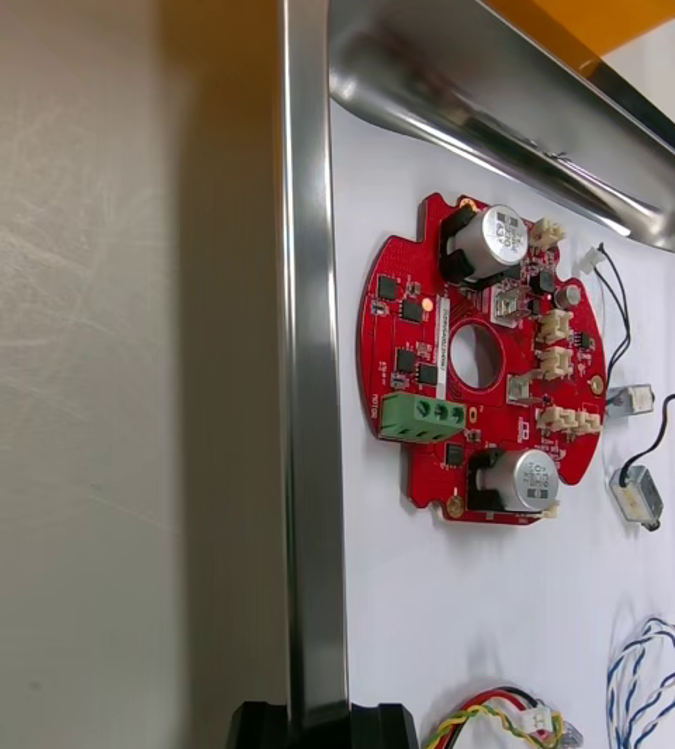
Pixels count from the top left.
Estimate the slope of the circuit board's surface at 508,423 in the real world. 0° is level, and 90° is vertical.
11 deg
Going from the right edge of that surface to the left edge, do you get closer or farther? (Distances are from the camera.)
Closer
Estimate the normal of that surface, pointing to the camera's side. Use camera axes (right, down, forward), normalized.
(0.43, -0.17, -0.89)
